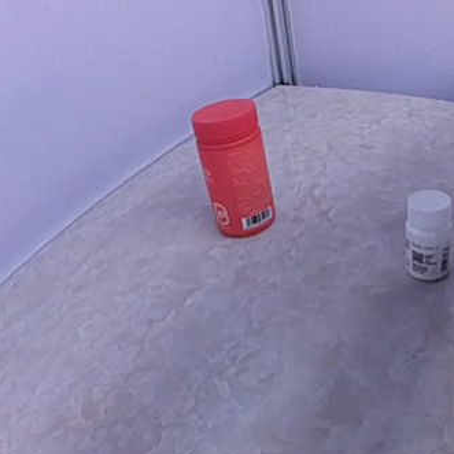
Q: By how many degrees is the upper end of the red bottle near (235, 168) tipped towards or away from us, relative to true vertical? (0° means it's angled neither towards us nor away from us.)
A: 2° away
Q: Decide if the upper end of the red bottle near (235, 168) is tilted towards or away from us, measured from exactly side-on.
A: towards
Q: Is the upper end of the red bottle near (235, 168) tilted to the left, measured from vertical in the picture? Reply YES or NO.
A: YES
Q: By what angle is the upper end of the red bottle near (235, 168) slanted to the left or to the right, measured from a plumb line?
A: 1° left
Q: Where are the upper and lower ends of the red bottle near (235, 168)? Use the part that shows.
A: (219, 102) and (252, 235)
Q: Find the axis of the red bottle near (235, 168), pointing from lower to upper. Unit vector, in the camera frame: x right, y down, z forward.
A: [-0.25, -0.84, -0.48]
